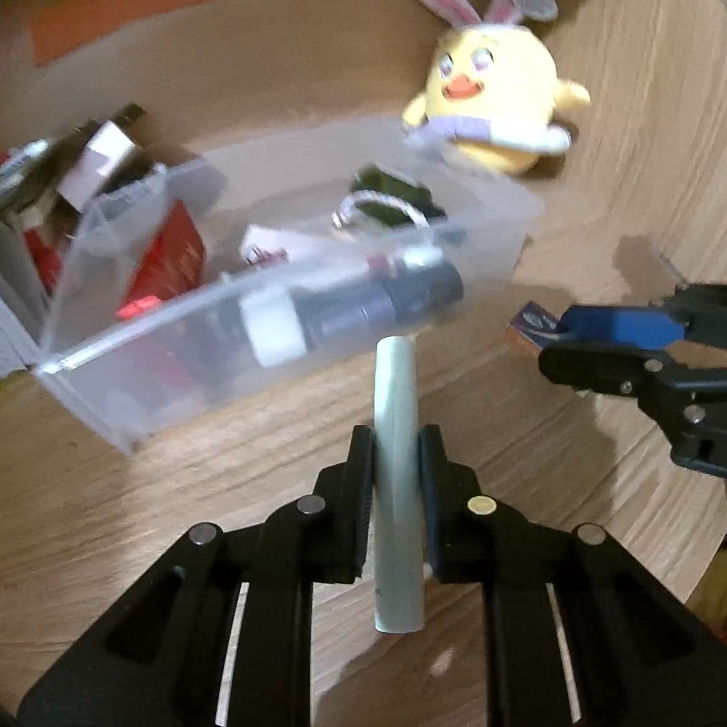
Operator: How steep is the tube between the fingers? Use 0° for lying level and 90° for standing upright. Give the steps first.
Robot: Ends: lower (x=401, y=634); upper (x=395, y=336)
Axis, upper to lower (right, down, forward): (-0.03, 0.87, -0.49)
Up: (-0.03, -0.59, -0.81)
Result: 6°
